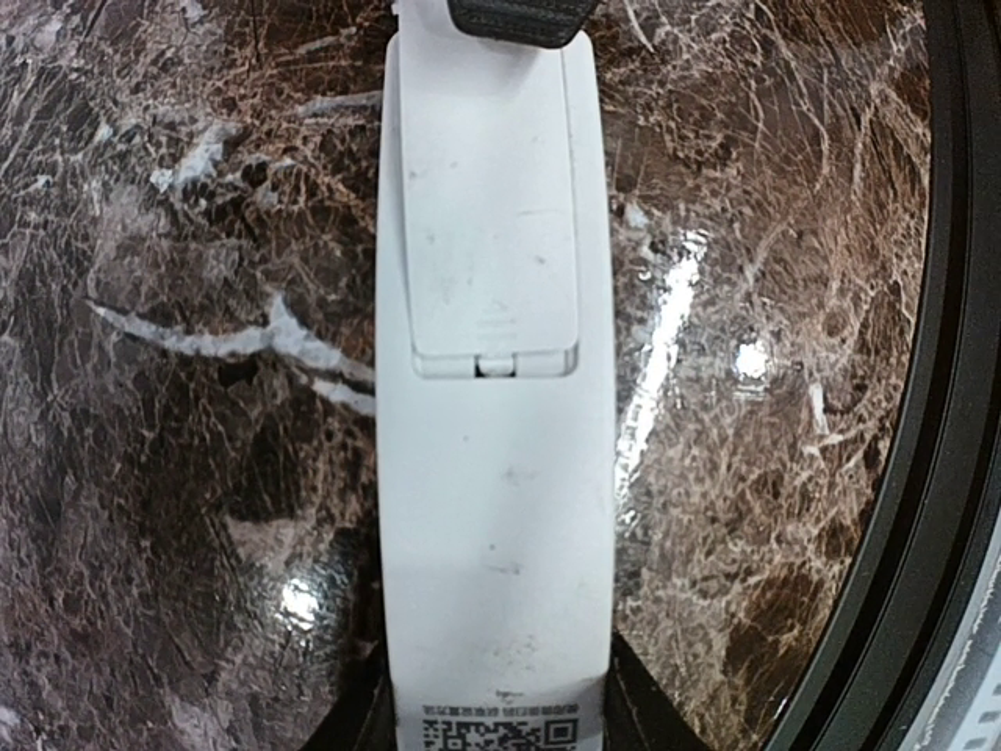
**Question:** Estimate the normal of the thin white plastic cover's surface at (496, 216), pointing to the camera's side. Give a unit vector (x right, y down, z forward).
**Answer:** (-0.01, 0.08, -1.00)

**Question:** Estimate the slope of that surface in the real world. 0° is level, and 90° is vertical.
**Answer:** 8 degrees

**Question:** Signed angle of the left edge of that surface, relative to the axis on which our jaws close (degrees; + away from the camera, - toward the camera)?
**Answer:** 1

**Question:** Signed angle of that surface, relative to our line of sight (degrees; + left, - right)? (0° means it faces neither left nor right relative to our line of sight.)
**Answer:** 1

